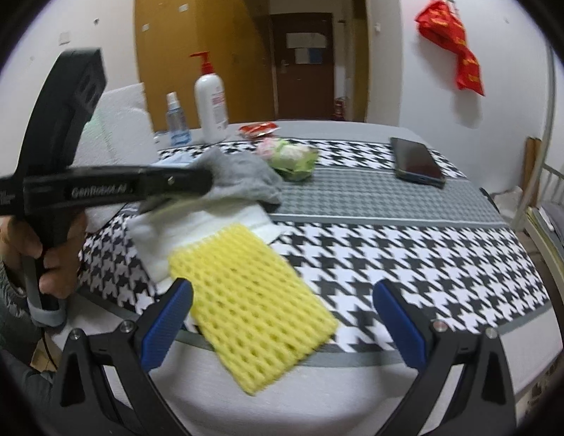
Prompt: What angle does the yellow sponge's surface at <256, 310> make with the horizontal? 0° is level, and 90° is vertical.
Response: 4 degrees.

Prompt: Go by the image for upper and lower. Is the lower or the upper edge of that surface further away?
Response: The upper edge.

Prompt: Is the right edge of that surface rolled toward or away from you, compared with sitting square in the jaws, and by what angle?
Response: Toward me by 4 degrees.

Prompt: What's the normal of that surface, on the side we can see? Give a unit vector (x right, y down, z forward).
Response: (-0.06, -0.74, -0.67)

